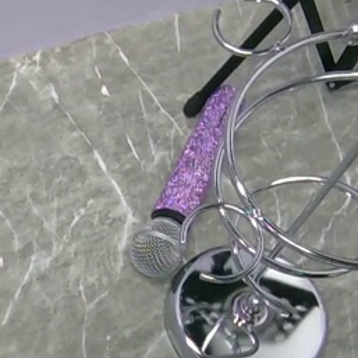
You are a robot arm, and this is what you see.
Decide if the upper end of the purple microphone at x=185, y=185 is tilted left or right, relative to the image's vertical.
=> right
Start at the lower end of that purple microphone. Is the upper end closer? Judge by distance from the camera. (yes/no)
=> no
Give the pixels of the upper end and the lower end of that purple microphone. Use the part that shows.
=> x=230, y=86 and x=144, y=275
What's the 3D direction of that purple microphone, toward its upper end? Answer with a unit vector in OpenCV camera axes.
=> x=0.30, y=-0.70, z=0.65
